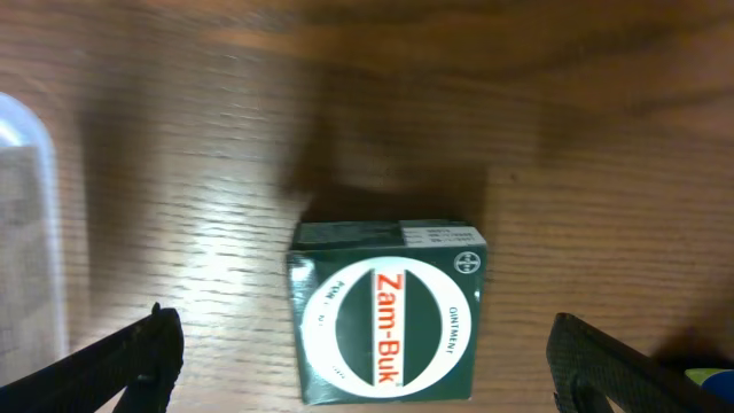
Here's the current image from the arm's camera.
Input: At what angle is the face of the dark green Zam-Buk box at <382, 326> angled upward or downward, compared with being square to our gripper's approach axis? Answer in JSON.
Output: {"direction": "up", "degrees": 7}
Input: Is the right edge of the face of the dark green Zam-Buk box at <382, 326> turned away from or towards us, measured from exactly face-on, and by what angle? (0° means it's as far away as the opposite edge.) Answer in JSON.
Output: {"direction": "away", "degrees": 6}
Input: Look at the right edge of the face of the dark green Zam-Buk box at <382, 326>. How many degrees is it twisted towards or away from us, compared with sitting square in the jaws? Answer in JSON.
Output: {"direction": "away", "degrees": 3}
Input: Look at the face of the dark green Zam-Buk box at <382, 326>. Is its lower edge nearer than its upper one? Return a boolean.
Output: false
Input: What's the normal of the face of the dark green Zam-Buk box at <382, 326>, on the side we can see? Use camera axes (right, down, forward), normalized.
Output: x=0.05, y=0.30, z=-0.95
